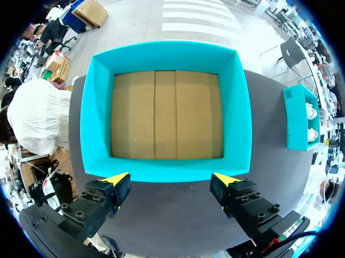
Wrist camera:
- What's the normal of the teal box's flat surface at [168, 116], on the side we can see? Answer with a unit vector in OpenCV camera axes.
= [0.02, -0.01, -1.00]
